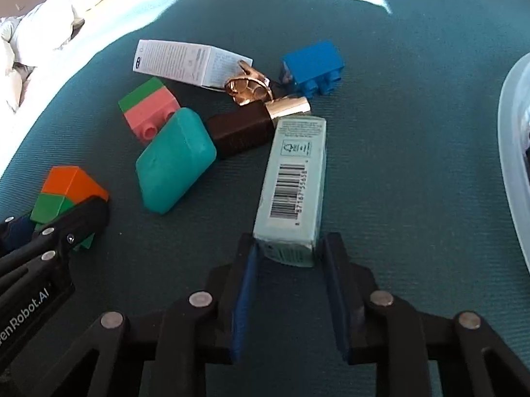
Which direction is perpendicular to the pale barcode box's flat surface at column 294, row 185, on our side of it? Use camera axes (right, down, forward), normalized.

[-0.17, -0.47, -0.87]

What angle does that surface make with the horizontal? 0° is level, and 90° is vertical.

4°

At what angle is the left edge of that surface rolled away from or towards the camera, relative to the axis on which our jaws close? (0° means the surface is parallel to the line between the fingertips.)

6° away from the camera

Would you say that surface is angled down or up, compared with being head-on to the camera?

Up

